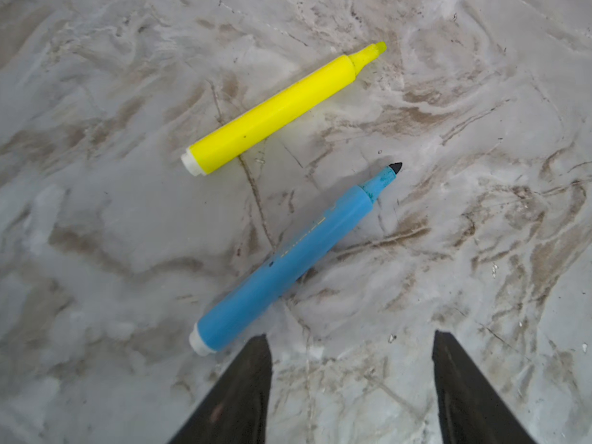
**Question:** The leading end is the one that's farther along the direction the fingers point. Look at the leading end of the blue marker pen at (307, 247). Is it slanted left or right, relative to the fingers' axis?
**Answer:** right

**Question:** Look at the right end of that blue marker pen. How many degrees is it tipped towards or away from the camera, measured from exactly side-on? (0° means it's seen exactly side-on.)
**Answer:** 1° away

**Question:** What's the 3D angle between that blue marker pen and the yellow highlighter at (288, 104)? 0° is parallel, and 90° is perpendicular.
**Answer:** 5°

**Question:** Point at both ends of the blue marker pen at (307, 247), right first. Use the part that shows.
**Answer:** (401, 163) and (194, 350)

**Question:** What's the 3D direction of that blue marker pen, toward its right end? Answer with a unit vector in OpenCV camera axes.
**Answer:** [0.78, -0.63, 0.03]

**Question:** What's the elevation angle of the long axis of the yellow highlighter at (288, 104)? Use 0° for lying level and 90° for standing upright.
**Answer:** 0°

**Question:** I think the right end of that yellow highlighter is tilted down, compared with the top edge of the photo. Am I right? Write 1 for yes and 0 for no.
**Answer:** 0

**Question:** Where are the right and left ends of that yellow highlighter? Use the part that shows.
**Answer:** (385, 44) and (186, 168)

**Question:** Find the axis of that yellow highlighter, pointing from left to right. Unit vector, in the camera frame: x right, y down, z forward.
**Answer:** [0.82, -0.57, 0.02]

